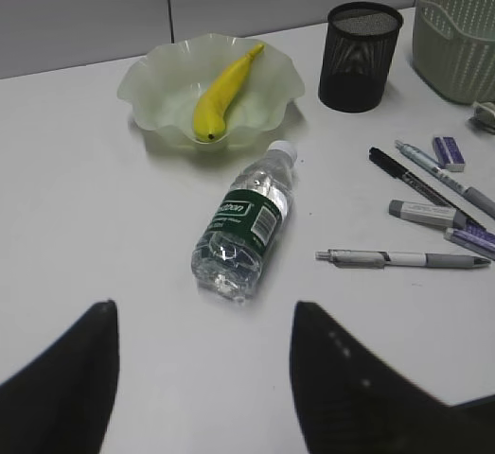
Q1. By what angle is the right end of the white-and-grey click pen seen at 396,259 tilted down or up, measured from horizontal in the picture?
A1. 1 degree down

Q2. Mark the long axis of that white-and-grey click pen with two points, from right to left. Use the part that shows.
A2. 489,262 and 315,257

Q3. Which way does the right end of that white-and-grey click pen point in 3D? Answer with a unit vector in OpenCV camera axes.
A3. (1.00, 0.01, -0.05)

